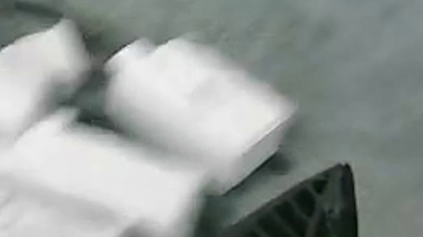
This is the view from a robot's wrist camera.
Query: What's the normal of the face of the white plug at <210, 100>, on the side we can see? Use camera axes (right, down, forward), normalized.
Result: (0.06, -0.60, -0.80)
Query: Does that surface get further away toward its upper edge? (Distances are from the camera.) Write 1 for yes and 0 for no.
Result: 1
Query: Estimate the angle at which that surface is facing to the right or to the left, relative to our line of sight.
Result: Right by 5°.
